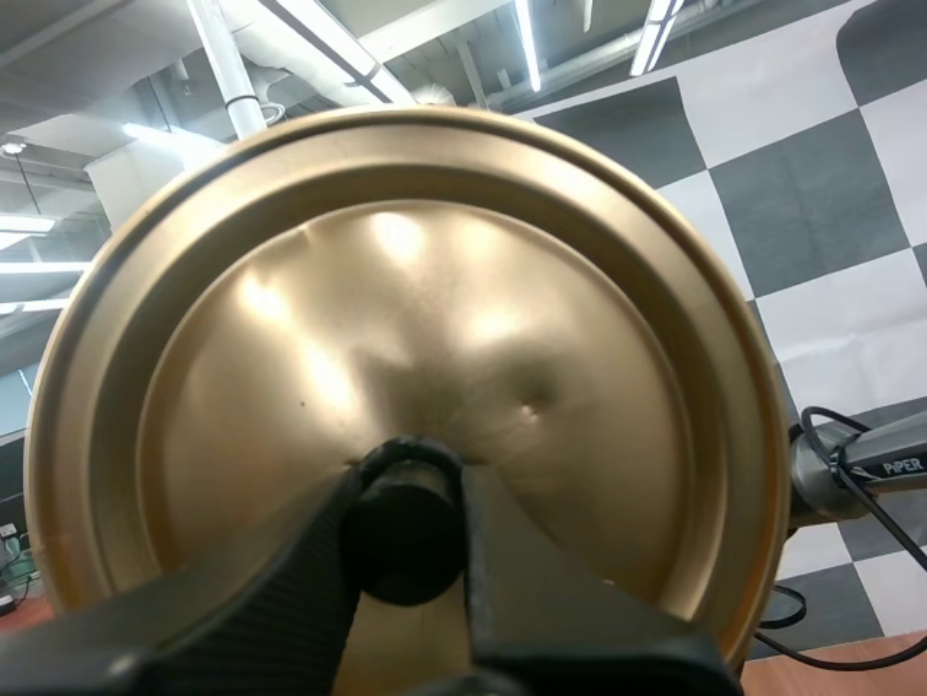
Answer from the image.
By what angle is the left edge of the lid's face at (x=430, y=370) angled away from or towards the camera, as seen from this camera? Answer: 4° away from the camera
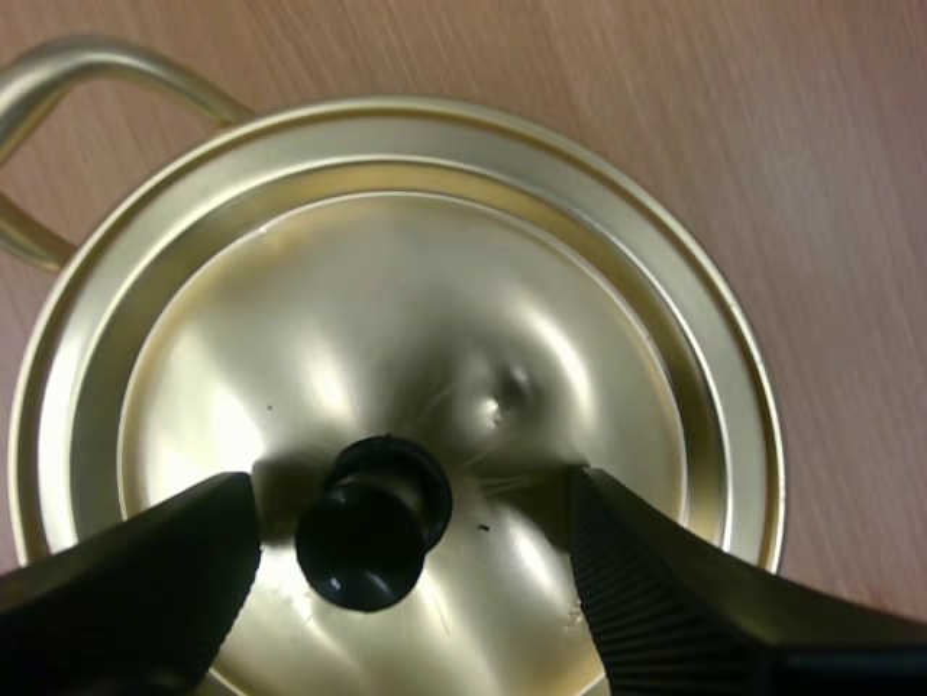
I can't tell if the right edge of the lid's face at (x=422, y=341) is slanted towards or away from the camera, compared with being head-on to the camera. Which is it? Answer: towards the camera
